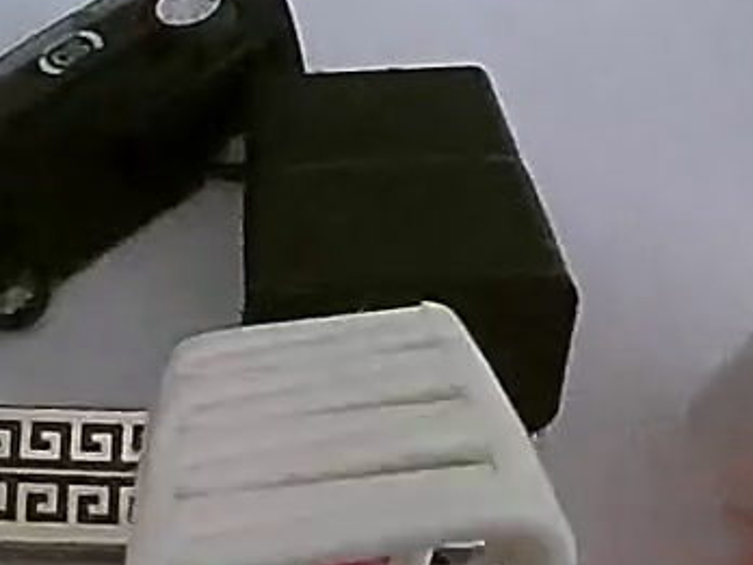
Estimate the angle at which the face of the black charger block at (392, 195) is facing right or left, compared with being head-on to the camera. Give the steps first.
Normal (right, down, forward): [0.03, -0.72, -0.69]
Result: Right by 4 deg.

